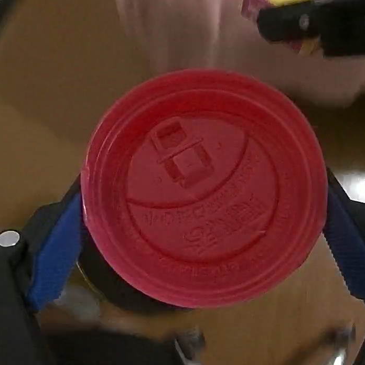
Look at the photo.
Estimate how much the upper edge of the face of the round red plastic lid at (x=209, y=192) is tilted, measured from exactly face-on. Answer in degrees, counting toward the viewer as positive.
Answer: 2
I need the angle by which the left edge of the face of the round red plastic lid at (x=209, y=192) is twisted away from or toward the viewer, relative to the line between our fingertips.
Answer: away from the viewer by 1 degree
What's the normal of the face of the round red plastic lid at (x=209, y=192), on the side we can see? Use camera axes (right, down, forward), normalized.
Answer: [-0.06, 0.00, -1.00]
